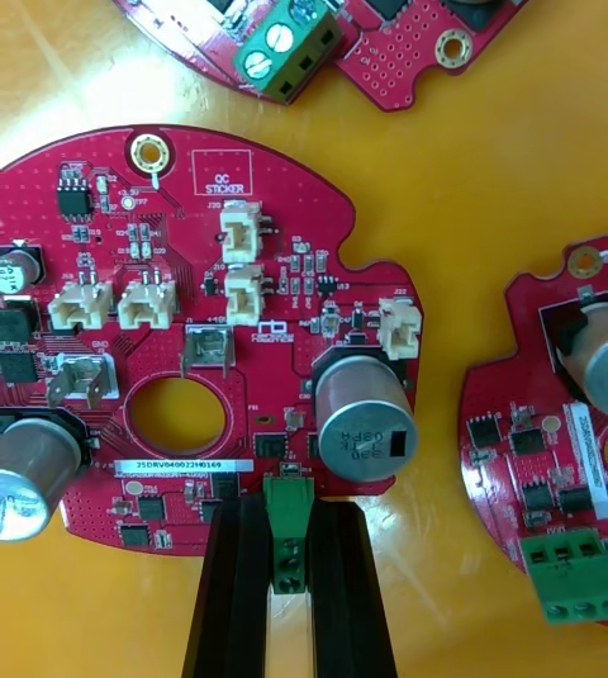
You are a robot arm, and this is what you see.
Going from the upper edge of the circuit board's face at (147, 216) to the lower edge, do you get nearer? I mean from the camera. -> No
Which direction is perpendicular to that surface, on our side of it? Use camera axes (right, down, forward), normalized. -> x=0.02, y=0.42, z=-0.91
